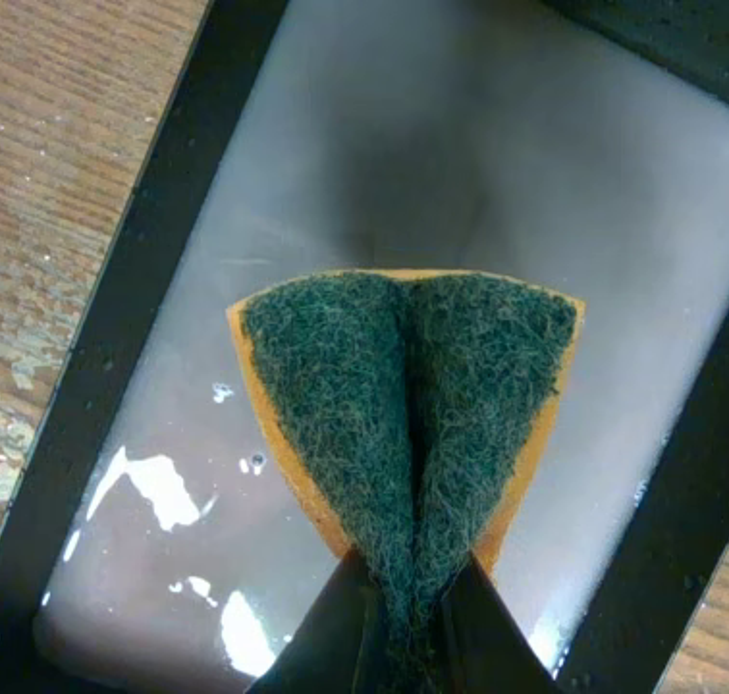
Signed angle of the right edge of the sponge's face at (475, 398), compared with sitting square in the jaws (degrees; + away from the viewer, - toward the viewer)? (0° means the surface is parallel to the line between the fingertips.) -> 2
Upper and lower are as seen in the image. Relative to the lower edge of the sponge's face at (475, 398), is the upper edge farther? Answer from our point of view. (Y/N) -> Y
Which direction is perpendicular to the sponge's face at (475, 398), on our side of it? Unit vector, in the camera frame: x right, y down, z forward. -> (-0.03, -0.48, -0.88)
